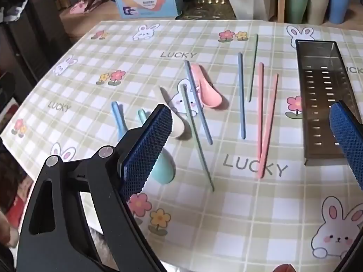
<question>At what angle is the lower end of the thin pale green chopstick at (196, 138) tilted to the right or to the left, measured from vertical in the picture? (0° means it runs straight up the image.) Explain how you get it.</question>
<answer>Ends: lower (213, 191); upper (182, 84)
Result: 16° right.</answer>
